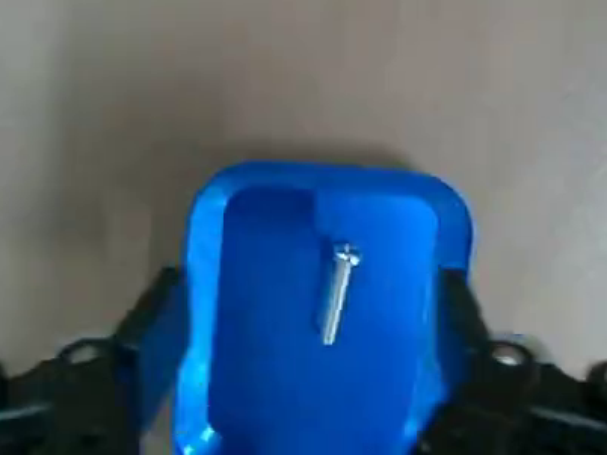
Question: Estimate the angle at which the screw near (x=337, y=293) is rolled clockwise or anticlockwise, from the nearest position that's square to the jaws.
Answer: 12° clockwise

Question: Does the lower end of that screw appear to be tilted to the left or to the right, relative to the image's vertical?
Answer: to the left

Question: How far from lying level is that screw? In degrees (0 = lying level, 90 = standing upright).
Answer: 1°

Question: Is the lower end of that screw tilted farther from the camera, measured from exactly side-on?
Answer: yes

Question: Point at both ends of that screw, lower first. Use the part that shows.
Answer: (x=326, y=345) and (x=348, y=243)

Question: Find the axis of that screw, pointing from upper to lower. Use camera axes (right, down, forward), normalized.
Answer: [-0.19, 0.92, 0.35]

